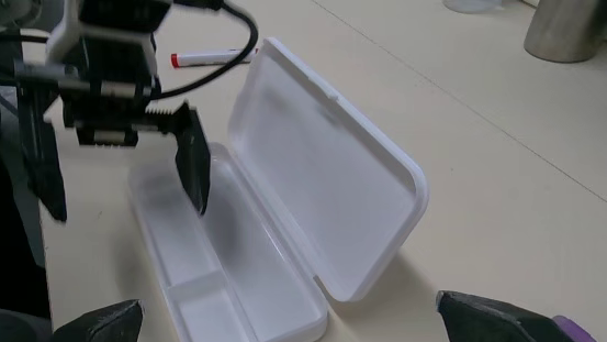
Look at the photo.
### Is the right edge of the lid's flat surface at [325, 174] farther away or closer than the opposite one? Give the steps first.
Normal (right, down, forward): [-0.83, -0.01, -0.55]
Result: closer

